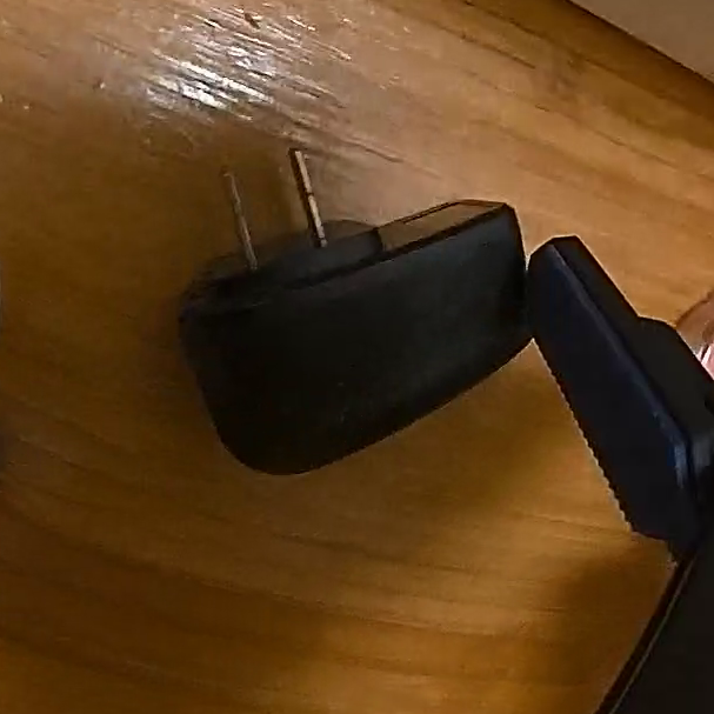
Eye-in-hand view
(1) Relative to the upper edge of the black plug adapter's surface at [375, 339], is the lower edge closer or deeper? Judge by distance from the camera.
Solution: deeper
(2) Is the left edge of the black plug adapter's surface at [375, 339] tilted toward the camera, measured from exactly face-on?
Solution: yes
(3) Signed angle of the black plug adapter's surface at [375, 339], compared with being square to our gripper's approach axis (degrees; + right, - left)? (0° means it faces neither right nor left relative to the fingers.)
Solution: 16
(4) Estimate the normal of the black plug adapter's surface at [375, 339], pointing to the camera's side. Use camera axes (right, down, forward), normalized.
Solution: x=0.40, y=0.28, z=-0.87
